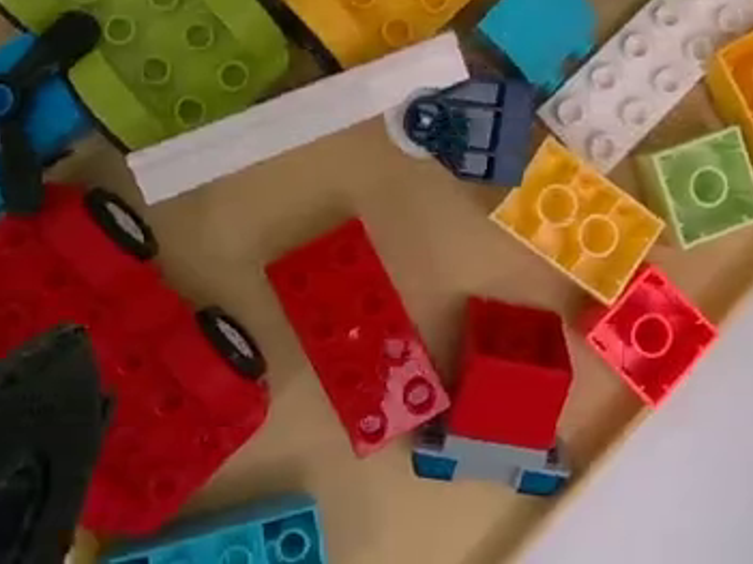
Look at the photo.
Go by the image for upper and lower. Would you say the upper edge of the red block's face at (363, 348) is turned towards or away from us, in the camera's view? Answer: towards
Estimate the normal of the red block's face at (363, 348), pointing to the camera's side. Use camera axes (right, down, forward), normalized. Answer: x=-0.02, y=0.17, z=-0.98
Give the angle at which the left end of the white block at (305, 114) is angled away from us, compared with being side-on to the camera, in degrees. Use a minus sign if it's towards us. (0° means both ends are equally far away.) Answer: 3
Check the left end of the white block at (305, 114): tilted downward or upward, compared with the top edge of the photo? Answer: down
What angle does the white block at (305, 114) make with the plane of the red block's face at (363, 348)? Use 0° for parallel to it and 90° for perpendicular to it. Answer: 2°
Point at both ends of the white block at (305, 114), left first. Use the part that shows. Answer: (135, 183) and (461, 50)
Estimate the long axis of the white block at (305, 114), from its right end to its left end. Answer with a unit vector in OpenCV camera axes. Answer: x=-0.92, y=0.39, z=0.05
